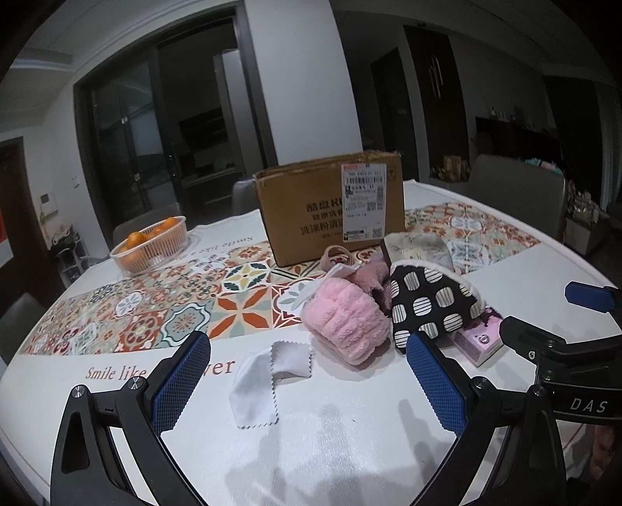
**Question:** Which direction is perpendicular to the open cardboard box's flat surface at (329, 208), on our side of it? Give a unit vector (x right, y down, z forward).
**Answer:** (0.14, 0.44, -0.89)

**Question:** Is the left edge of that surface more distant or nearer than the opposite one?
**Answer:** nearer

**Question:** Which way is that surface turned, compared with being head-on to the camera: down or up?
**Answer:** down

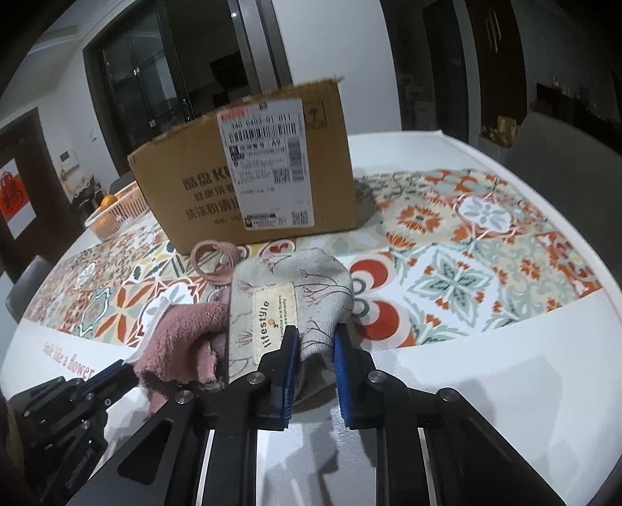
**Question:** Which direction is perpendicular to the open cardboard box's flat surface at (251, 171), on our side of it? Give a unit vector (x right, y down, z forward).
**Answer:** (-0.05, 0.66, -0.75)

